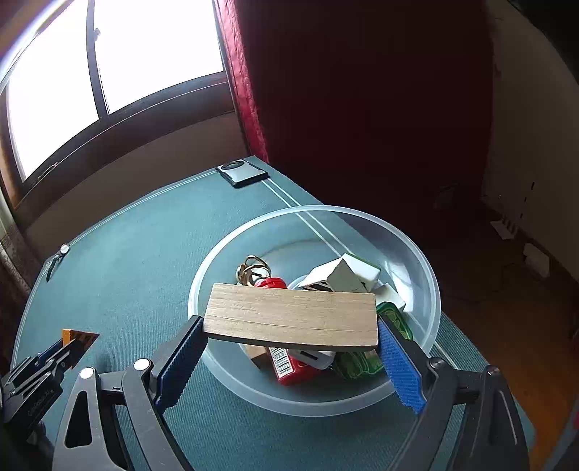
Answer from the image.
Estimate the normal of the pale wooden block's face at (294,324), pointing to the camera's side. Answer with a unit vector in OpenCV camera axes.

(-0.02, -0.69, -0.73)

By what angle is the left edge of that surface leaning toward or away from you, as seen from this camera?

0°

